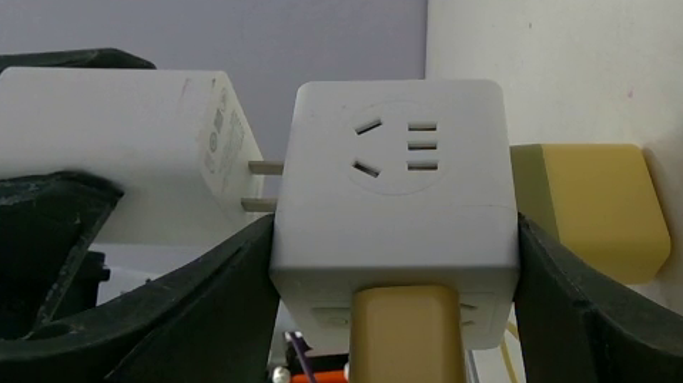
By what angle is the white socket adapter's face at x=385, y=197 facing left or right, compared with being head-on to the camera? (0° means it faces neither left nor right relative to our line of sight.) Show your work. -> Normal (right, down, forward): (-0.09, -0.53, -0.84)
Result: 2° left
